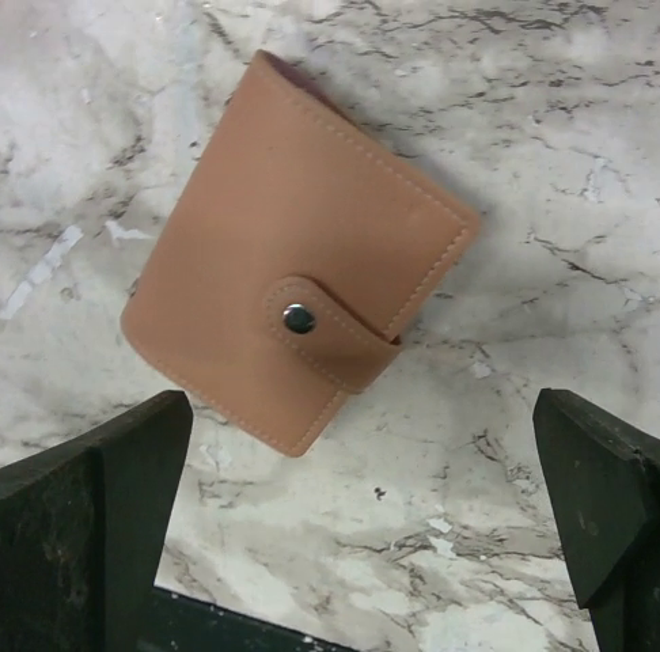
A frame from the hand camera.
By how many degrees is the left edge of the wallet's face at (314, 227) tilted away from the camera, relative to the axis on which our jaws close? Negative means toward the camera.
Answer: 16
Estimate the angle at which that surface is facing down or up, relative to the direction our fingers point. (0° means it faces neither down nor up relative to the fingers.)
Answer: Up by 27 degrees
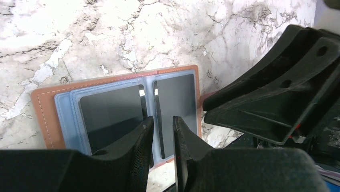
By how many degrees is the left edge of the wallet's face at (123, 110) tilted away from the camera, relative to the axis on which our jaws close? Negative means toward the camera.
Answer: -39
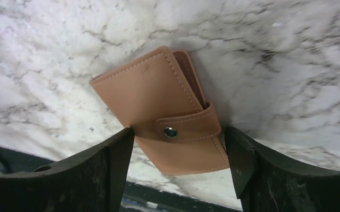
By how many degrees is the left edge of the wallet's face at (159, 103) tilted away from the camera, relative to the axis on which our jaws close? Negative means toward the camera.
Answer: 11
